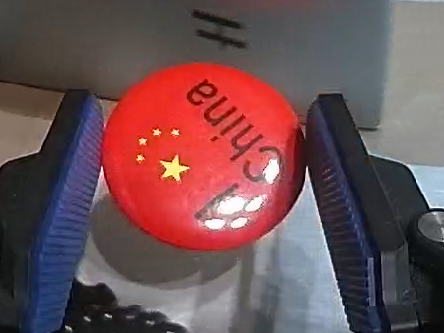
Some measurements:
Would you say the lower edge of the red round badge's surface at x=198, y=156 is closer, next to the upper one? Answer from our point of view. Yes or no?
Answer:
yes
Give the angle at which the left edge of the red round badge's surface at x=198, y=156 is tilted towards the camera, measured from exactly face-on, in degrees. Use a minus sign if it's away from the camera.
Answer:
0
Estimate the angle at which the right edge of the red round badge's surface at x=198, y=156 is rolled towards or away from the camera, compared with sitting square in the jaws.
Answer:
1 degree away
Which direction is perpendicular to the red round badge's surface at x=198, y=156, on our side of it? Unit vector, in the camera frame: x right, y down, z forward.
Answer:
[0.04, -0.35, -0.93]
